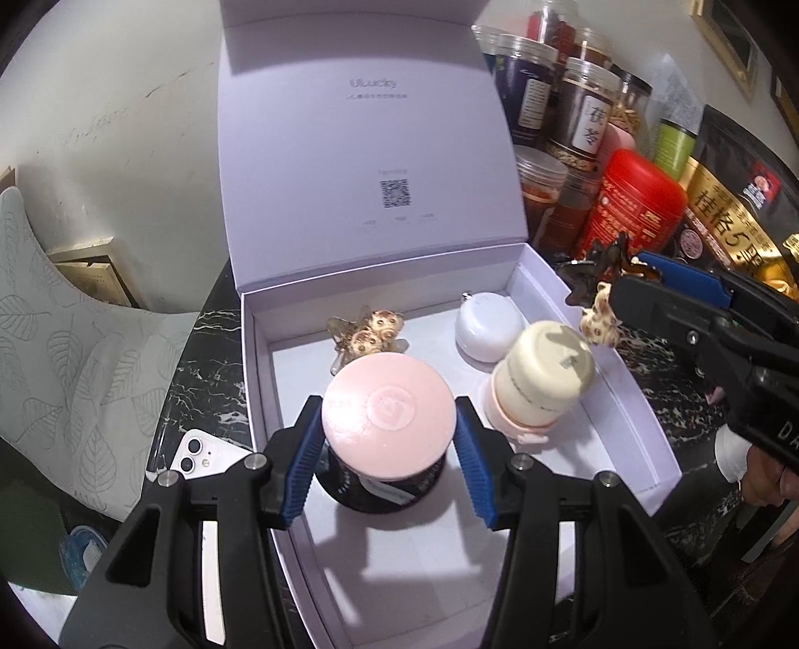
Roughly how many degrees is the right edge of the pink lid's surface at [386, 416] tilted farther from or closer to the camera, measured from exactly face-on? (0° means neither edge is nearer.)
Farther by 3°
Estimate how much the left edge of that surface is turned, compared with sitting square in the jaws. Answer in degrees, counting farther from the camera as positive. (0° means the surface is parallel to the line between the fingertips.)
-2
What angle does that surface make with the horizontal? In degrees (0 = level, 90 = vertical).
5°
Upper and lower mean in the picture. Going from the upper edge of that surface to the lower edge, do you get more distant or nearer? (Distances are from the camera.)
Nearer
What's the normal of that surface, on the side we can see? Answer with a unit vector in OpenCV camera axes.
[0.08, -0.55, -0.83]
